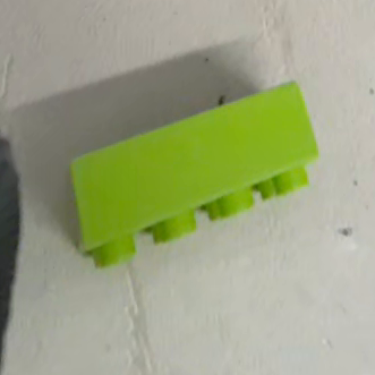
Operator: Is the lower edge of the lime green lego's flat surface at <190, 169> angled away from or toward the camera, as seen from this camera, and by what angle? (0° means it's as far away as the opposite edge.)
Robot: toward the camera by 6 degrees
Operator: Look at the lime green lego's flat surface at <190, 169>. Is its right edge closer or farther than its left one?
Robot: farther
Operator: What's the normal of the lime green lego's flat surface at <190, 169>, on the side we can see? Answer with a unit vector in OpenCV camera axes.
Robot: (0.15, -0.08, -0.99)
